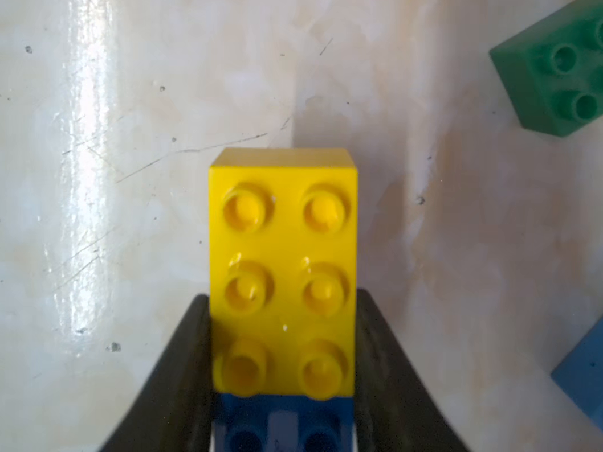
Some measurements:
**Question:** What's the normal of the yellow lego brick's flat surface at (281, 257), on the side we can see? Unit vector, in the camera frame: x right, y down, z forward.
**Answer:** (0.01, 0.30, -0.95)

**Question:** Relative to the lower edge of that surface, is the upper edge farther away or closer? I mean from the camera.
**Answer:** closer

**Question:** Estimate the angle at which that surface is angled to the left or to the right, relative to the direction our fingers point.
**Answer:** left by 1 degree

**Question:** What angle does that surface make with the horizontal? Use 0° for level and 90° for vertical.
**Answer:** 6 degrees

